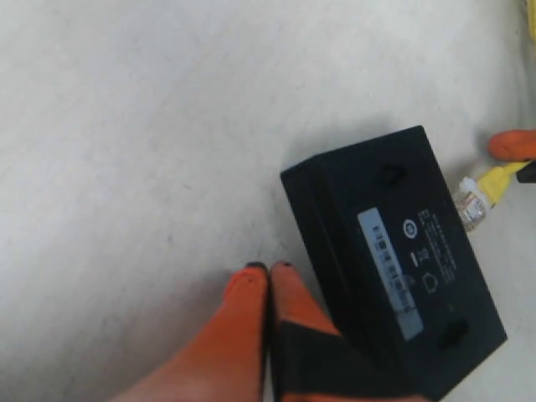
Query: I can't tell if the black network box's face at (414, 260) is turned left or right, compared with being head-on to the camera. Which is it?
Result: right
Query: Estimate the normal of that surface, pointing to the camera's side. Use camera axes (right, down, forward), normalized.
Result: x=0.49, y=-0.20, z=-0.85
